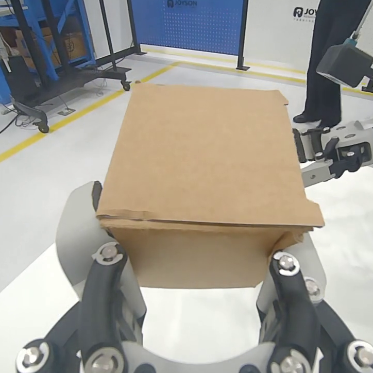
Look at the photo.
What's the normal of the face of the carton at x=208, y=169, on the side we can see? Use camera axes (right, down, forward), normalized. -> [0.01, -0.58, -0.82]
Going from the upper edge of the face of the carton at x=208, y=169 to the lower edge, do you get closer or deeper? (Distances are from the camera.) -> Closer.
